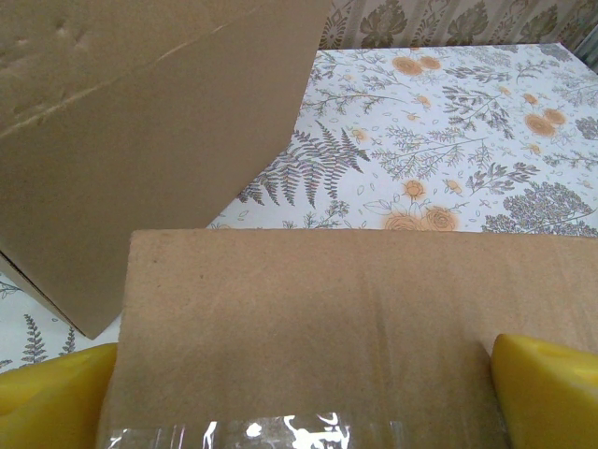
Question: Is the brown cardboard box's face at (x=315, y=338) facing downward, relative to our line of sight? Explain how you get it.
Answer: Normal (right, down, forward): [0.16, -0.53, -0.83]
Result: no

